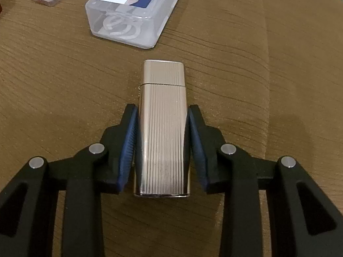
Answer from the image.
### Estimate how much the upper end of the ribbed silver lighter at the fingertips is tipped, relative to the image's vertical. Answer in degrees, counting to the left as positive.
-1

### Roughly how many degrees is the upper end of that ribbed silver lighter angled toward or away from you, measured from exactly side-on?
away from me by 18°

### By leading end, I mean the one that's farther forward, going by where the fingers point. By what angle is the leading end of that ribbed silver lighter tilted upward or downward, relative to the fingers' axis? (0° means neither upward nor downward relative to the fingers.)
upward by 38°

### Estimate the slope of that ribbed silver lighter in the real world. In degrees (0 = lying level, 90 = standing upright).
3°

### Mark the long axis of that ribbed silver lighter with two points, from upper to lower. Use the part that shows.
(164, 60) and (161, 197)

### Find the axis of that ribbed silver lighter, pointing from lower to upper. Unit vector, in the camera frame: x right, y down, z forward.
[0.00, -0.96, 0.28]

